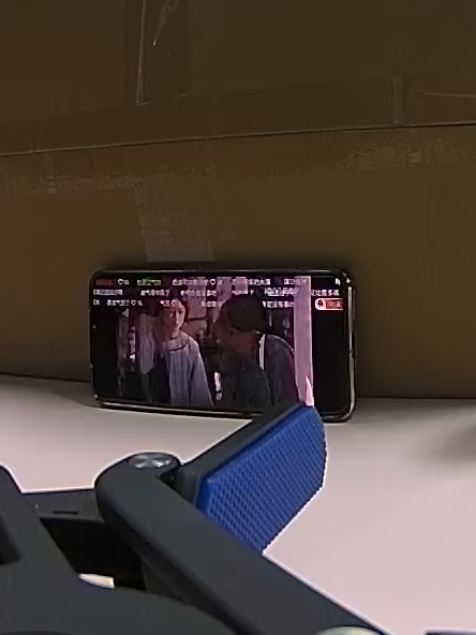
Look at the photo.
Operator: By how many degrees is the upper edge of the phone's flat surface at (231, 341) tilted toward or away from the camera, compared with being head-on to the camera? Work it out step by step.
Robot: Normal (right, down, forward): [-0.45, 0.01, -0.89]
Result: toward by 2°
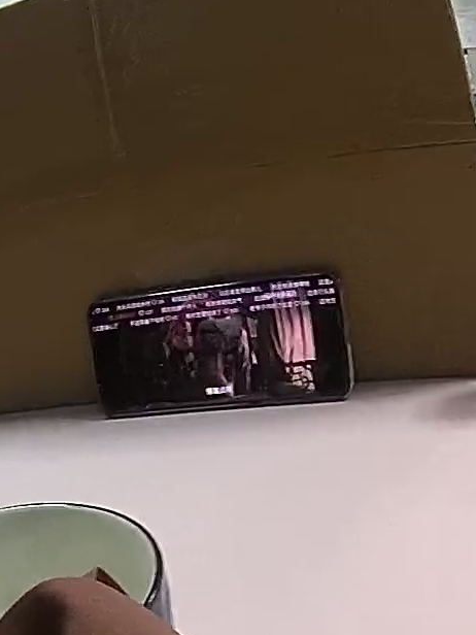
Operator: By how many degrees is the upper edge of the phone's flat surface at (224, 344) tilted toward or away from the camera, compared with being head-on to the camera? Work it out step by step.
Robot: Normal (right, down, forward): [-0.23, -0.03, -0.97]
Result: 0°
